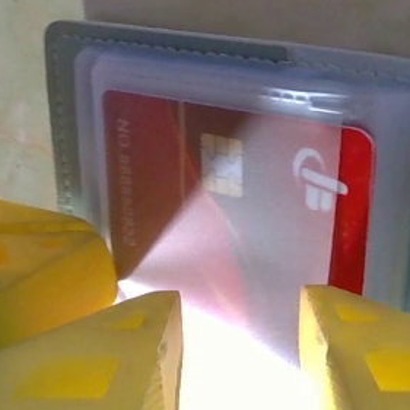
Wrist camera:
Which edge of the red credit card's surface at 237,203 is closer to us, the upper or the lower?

Upper

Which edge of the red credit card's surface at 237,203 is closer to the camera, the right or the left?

Right

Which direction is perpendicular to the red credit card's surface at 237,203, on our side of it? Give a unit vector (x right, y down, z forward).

[-0.56, 0.38, -0.74]

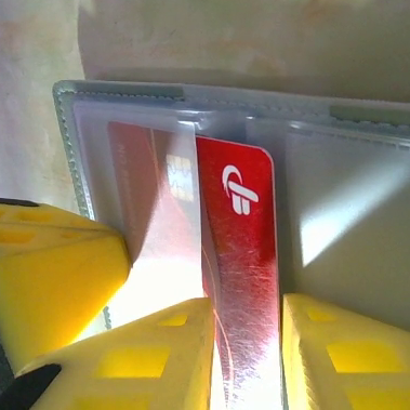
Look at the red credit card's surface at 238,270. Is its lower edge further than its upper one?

Yes

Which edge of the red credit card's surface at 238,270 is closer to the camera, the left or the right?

Right

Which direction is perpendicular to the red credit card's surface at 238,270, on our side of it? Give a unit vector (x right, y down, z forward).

[-0.68, 0.37, -0.63]

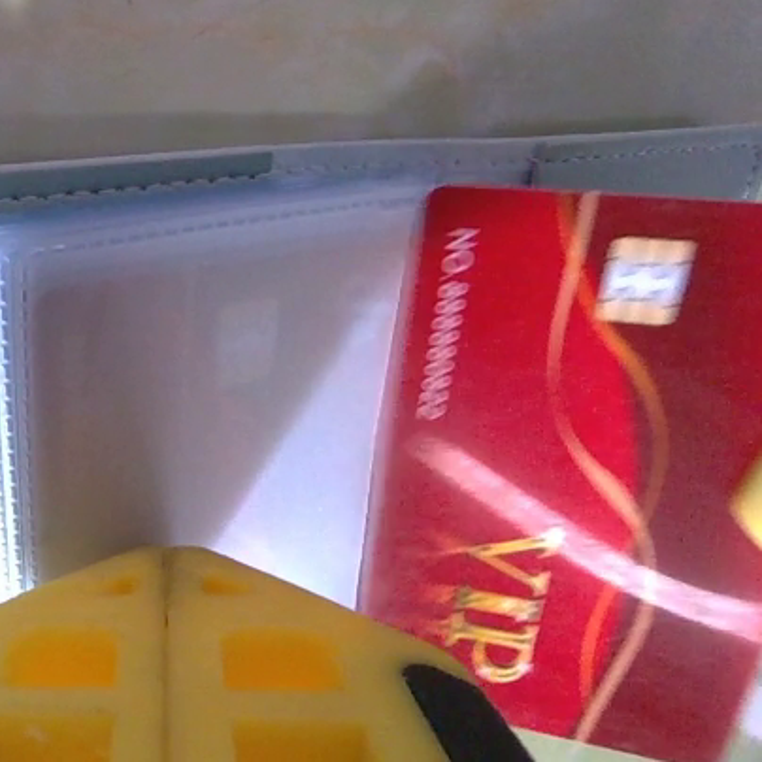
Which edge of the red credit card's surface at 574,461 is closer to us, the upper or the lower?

Upper

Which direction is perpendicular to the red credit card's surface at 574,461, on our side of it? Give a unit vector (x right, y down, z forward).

[-0.08, 0.37, -0.92]

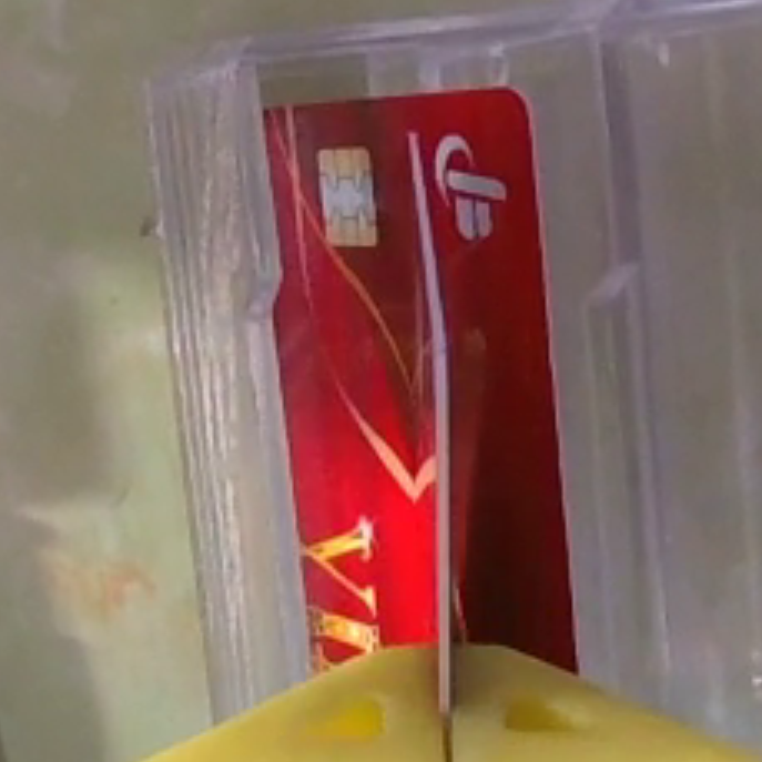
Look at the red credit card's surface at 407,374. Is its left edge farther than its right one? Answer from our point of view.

Yes

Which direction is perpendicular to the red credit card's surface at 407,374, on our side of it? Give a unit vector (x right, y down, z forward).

[-0.68, 0.19, -0.71]

